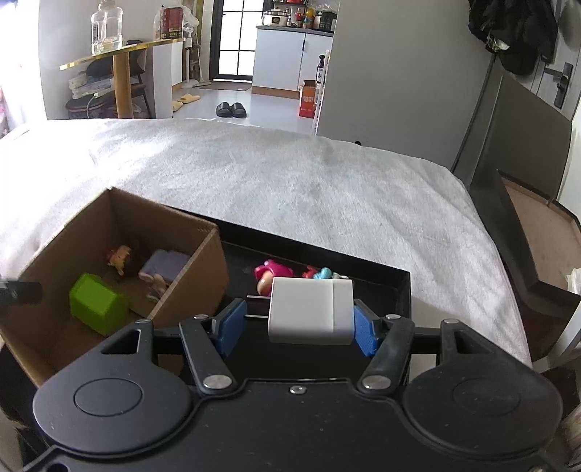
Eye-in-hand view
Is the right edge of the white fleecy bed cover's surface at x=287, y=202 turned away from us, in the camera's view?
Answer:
yes
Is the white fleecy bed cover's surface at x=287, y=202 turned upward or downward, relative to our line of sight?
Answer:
up
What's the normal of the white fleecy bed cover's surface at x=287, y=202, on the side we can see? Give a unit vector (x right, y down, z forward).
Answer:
(0.10, -0.73, -0.67)
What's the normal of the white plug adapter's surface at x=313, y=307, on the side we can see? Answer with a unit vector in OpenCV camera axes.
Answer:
(-0.06, -0.65, -0.76)
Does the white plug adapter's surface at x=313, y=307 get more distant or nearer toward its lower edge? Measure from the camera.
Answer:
nearer
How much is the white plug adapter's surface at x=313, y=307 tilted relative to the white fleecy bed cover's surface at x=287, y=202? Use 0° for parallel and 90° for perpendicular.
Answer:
12°
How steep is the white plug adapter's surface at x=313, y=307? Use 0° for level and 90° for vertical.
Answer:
12°
